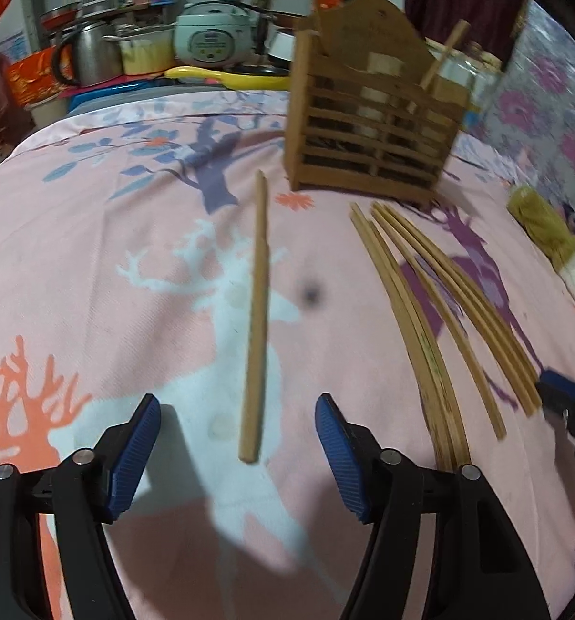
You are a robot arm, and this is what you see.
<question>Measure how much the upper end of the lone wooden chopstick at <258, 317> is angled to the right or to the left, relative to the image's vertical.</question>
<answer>to the right by 2 deg</answer>
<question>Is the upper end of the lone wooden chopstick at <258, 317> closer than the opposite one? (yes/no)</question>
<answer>no</answer>
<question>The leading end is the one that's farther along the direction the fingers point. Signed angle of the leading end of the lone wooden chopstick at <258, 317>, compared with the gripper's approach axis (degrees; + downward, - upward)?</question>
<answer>-43</answer>
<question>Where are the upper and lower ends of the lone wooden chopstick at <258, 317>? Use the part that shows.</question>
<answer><263, 170> and <250, 463></answer>
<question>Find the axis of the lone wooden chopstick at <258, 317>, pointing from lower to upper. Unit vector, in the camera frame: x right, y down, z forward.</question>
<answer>x=-0.02, y=-0.82, z=0.58</answer>
